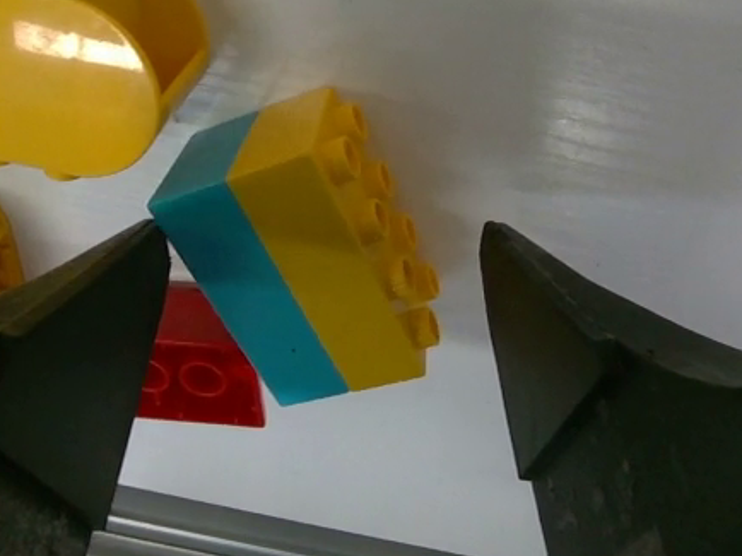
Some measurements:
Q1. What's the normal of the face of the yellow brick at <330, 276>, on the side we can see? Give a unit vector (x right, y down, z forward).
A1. (-0.06, 0.65, -0.76)

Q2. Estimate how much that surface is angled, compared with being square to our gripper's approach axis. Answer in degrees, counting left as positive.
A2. 5

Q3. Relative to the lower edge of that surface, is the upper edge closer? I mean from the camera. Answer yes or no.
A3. yes

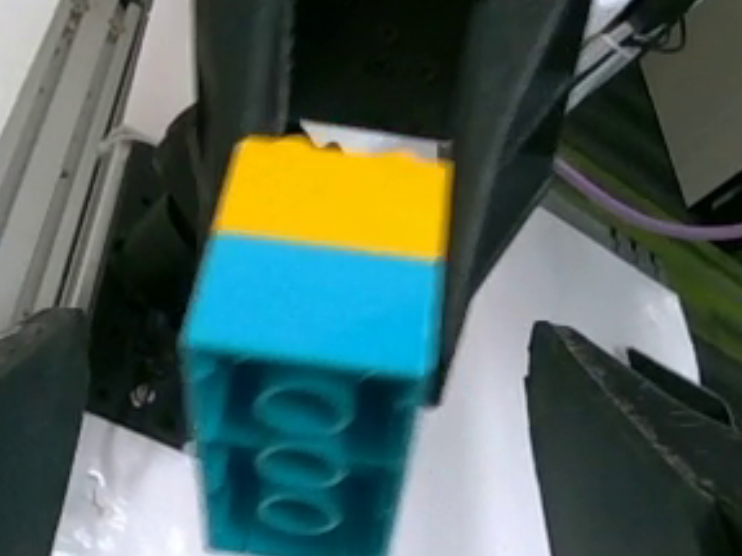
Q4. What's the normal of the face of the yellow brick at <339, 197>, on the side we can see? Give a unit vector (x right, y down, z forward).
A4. (0.09, -0.62, -0.78)

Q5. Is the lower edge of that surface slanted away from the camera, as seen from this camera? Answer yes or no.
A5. no

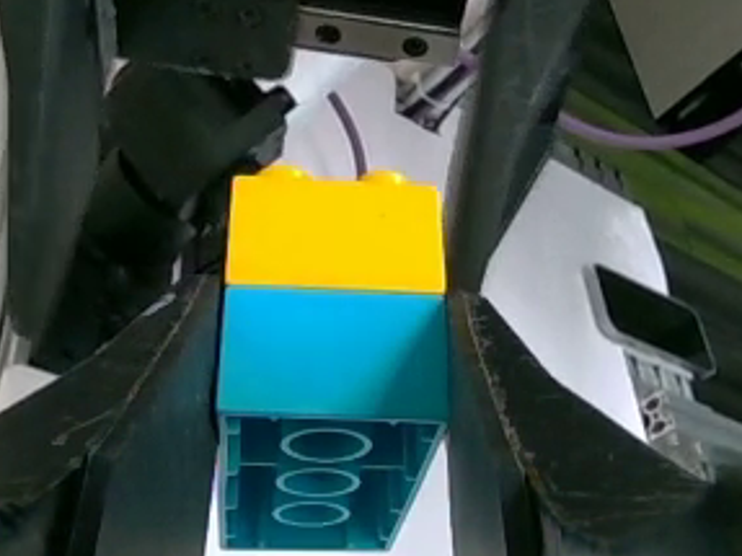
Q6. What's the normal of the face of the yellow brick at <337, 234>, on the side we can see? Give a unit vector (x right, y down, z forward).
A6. (0.11, -0.51, -0.85)

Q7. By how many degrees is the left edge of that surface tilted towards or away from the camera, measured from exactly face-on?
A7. 6° towards

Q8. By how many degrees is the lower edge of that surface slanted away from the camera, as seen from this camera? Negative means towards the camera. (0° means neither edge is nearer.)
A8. -34

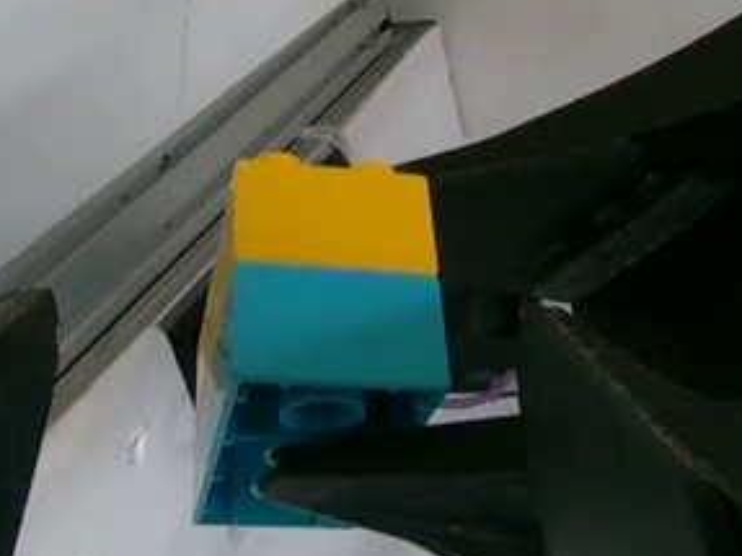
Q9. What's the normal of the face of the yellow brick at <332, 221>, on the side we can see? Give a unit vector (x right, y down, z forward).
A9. (0.28, -0.47, -0.84)

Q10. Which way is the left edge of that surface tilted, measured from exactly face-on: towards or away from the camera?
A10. towards

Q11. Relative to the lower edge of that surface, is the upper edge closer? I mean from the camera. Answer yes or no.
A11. no

